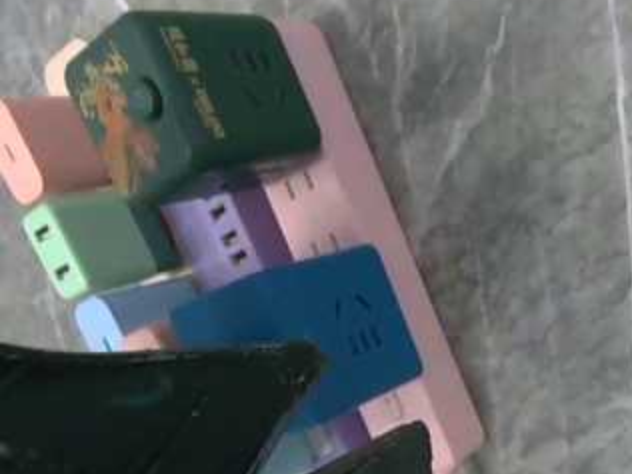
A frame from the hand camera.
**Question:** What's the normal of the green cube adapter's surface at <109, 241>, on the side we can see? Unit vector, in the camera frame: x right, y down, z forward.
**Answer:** [0.59, -0.30, -0.75]

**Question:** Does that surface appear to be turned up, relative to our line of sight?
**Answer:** yes

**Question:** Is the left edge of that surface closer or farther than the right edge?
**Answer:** closer

